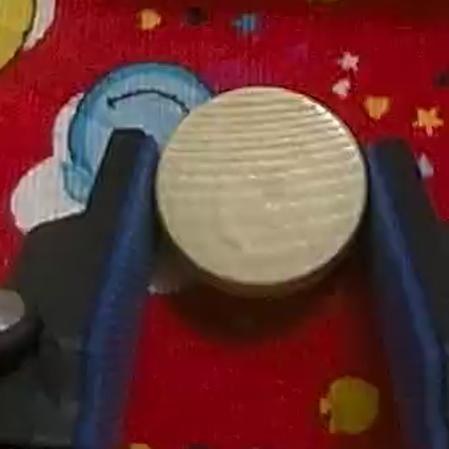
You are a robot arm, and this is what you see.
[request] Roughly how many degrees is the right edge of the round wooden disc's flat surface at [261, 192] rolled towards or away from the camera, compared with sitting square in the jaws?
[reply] 0°
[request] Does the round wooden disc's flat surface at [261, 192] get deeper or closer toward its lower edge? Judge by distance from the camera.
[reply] Closer
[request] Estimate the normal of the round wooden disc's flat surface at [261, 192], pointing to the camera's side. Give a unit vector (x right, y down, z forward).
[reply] x=-0.02, y=-0.27, z=-0.96
